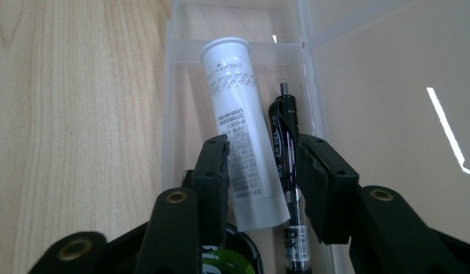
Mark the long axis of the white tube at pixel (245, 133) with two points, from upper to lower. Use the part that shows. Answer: (222, 38) and (268, 228)
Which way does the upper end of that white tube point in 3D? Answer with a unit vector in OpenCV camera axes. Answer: x=-0.23, y=-0.96, z=0.16
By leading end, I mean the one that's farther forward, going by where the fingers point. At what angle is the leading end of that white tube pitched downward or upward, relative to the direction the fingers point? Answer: 63 deg up
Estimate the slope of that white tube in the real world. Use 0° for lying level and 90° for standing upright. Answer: 4 deg
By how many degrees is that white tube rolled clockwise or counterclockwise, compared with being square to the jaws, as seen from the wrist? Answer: 15 deg CCW
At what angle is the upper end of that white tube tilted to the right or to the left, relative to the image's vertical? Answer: 14 deg left
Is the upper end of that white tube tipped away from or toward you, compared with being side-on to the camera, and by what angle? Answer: 11 deg away
